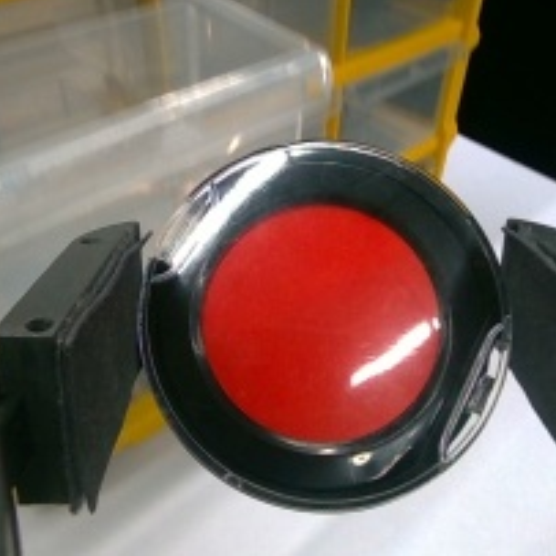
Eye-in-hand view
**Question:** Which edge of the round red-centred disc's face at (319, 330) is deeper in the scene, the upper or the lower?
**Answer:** upper

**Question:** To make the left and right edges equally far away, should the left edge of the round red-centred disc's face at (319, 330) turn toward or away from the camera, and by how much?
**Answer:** turn it 6° away from the camera

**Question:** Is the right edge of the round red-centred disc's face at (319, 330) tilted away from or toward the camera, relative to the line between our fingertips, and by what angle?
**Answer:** 0°

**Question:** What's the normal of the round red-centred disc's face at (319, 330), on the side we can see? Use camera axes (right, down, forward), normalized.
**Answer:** x=0.04, y=-0.25, z=-0.97

